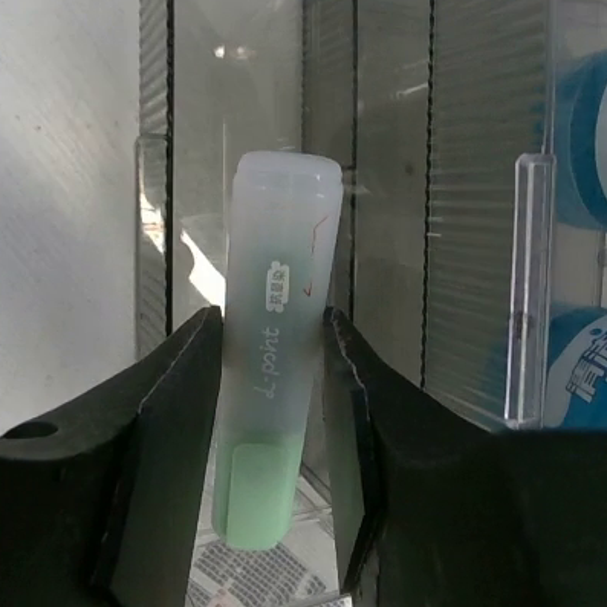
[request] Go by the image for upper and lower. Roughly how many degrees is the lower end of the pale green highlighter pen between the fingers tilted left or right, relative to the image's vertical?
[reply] 7 deg left
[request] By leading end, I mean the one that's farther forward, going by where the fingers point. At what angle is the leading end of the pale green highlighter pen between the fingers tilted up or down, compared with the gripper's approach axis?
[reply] 60 deg up
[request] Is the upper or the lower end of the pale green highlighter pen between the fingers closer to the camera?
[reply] Upper
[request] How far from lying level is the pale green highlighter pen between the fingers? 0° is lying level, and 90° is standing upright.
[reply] 17 deg
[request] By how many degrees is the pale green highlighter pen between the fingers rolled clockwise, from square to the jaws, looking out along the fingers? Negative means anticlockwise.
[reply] 8
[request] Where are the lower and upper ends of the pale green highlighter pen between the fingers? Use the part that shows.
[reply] [245, 549] and [294, 152]
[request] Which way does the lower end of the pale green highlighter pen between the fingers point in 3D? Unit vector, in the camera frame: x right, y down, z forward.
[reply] x=-0.13, y=0.89, z=0.43
